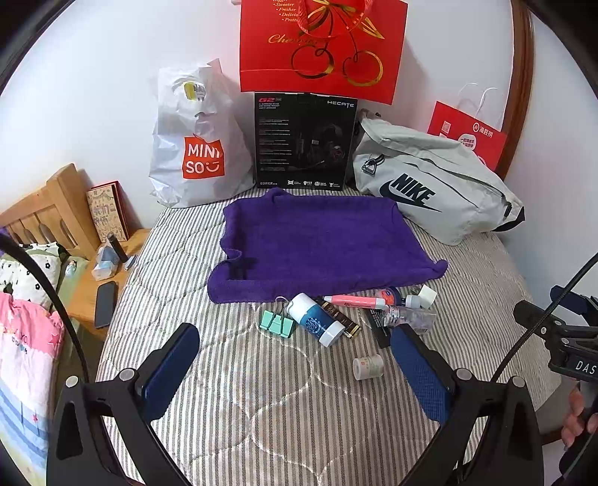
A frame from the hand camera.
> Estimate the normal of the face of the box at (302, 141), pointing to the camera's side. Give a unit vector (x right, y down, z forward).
(0.04, 0.70, -0.71)
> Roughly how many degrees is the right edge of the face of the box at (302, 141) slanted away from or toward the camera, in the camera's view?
4 degrees away from the camera.
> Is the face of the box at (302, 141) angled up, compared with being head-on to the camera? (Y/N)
N
